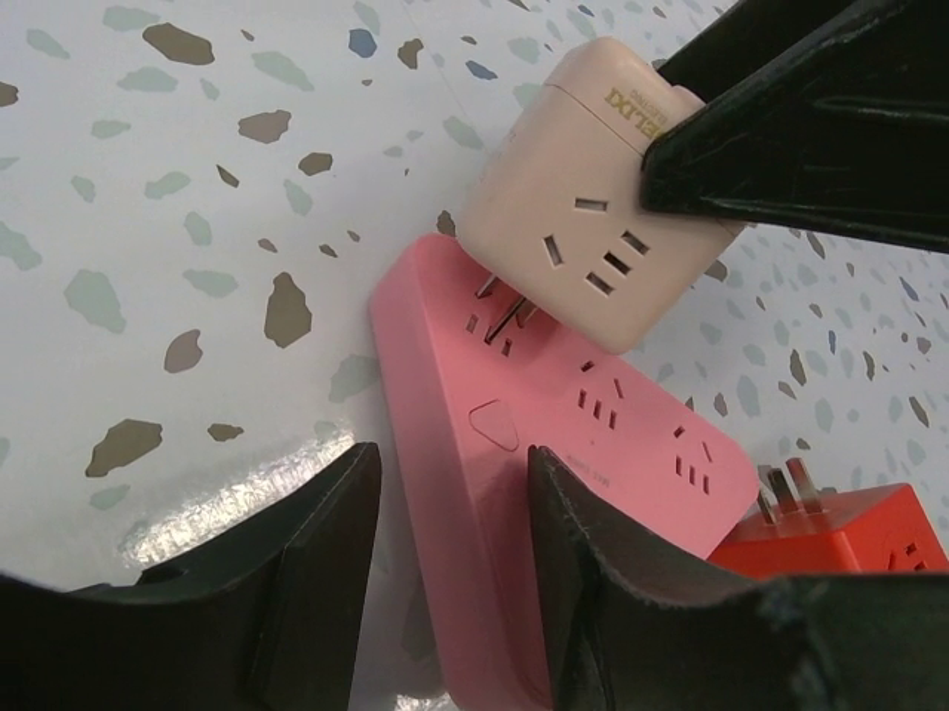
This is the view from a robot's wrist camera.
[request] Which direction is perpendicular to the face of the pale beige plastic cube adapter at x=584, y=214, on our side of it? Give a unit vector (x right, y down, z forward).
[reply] (-0.10, 0.43, -0.90)
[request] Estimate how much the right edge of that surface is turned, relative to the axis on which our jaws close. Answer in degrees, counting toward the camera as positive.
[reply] 6
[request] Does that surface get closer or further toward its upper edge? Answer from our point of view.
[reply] Closer
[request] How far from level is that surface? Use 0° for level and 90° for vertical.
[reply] 57 degrees
